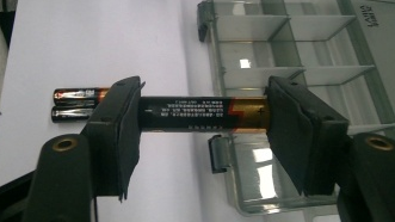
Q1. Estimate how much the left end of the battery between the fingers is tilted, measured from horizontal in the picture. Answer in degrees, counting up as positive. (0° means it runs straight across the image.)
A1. 0

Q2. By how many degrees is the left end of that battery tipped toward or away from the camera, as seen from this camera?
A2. 3 degrees toward

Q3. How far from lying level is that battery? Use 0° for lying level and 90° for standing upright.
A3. 7 degrees

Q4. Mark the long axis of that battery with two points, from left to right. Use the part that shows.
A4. (138, 114) and (268, 115)

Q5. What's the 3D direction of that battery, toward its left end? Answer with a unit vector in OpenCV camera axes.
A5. x=-1.00, y=0.00, z=-0.03

